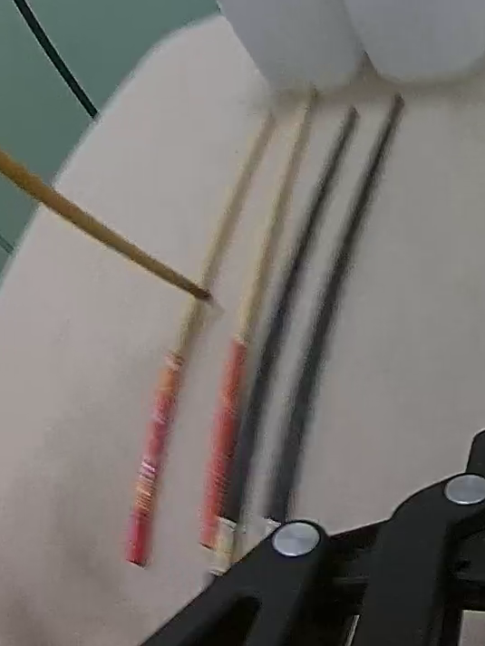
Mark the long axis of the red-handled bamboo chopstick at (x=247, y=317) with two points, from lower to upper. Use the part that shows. (x=209, y=546) and (x=320, y=95)
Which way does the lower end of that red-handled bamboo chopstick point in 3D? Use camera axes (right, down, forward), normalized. x=-0.24, y=0.85, z=-0.46
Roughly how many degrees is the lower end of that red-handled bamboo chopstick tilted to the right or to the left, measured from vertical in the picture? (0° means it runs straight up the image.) 14° to the left
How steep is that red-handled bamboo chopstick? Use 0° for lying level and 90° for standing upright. 1°
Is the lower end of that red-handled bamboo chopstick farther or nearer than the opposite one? nearer
